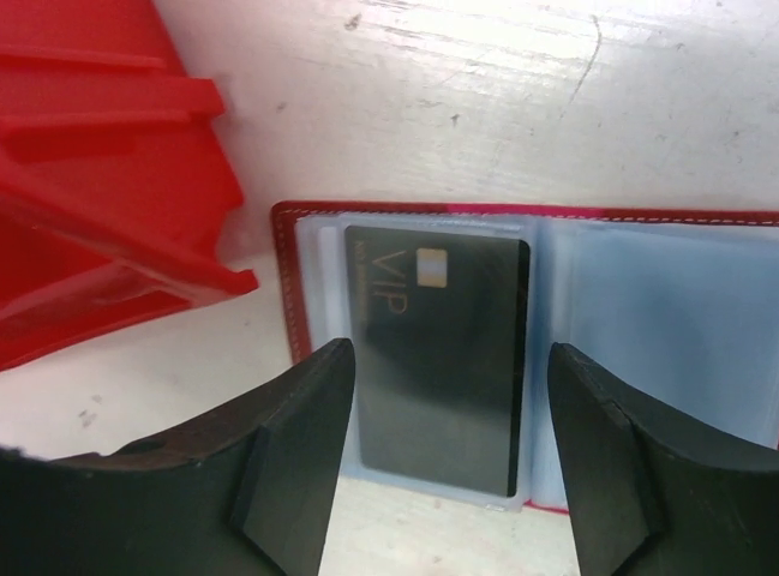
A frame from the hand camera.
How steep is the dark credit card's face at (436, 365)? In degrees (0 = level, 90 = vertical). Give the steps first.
Normal (right, down, forward): (-0.37, 0.34, -0.86)
Up: (-0.38, 0.34, -0.86)
Result: 0 deg
